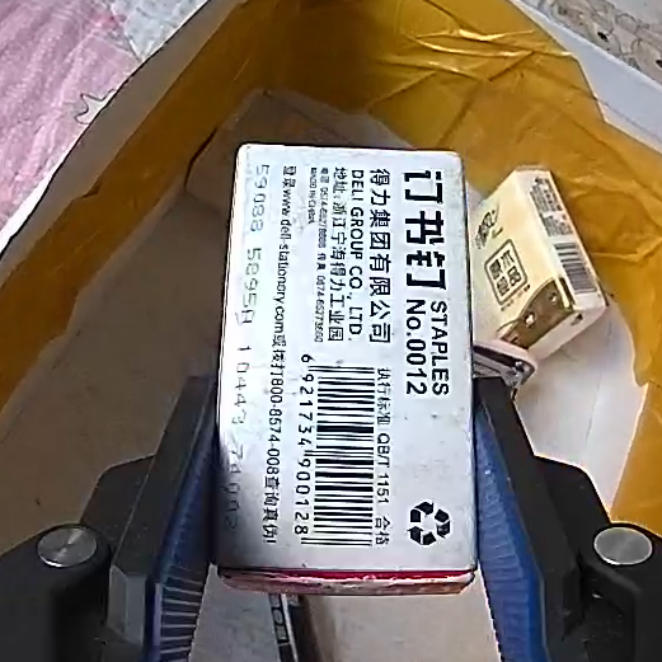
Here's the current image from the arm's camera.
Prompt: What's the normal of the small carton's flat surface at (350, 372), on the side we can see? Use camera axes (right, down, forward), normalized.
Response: x=0.00, y=-0.31, z=-0.95

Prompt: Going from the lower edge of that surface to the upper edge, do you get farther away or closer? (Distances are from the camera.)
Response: Farther away.

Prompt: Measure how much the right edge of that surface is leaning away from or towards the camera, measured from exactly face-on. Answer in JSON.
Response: {"direction": "away", "degrees": 1}

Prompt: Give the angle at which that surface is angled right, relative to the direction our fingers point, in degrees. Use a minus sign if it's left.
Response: 0

